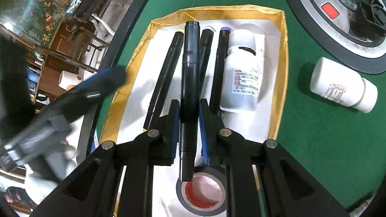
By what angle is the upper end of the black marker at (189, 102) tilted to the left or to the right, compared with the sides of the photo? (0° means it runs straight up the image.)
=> 3° right
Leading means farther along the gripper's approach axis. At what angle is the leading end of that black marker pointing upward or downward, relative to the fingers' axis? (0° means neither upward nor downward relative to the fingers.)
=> 63° up
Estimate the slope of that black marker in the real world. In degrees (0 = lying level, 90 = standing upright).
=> 10°
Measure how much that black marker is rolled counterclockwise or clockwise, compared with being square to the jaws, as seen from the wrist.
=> 3° CW
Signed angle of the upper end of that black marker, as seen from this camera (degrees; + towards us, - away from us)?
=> 3
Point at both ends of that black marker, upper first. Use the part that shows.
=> (193, 21) and (185, 182)
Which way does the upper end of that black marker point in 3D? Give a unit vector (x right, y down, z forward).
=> x=0.04, y=-1.00, z=-0.08
